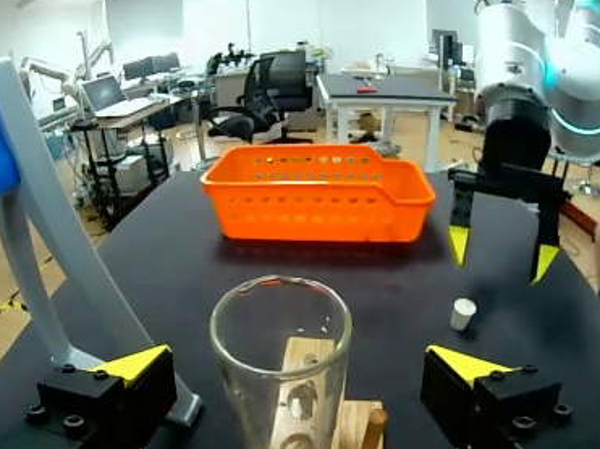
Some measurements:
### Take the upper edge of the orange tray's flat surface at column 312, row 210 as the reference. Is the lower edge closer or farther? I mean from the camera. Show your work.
Normal (right, down, forward): [-0.11, 0.65, -0.75]
Result: farther

